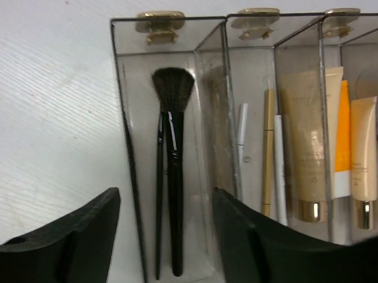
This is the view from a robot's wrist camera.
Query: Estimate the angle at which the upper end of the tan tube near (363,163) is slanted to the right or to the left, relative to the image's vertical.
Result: 1 degree left.
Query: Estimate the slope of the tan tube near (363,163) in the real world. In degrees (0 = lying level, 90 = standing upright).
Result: 1 degree.
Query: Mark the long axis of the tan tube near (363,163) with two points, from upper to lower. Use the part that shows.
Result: (362,98) and (364,229)
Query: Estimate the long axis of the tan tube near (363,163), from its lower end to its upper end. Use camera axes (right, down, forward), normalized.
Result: x=-0.05, y=-1.00, z=0.01
